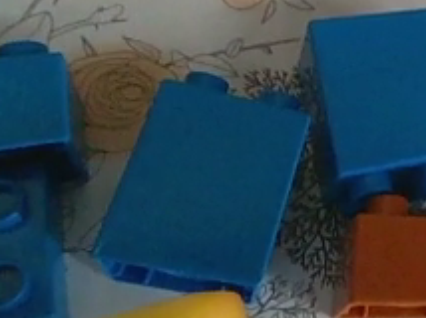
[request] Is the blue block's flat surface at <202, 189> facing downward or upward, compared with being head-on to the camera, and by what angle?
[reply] 14 deg up.
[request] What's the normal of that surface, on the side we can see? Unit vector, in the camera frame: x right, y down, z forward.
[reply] x=-0.02, y=-0.27, z=-0.96
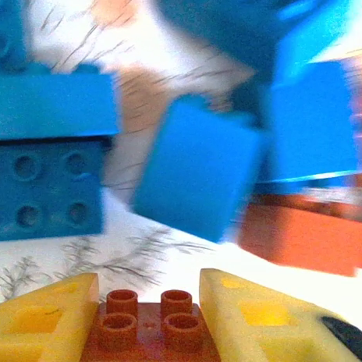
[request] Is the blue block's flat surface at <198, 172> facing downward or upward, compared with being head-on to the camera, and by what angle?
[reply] 3 deg up.
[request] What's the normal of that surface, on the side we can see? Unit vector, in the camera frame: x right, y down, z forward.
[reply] x=0.22, y=-0.02, z=-0.98
